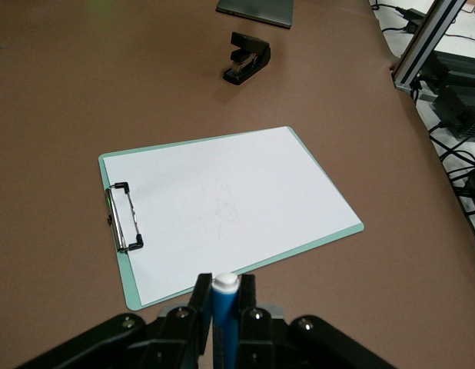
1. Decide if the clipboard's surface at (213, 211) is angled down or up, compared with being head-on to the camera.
up
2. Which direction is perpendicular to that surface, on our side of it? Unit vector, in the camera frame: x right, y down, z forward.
[0.16, -0.64, -0.75]
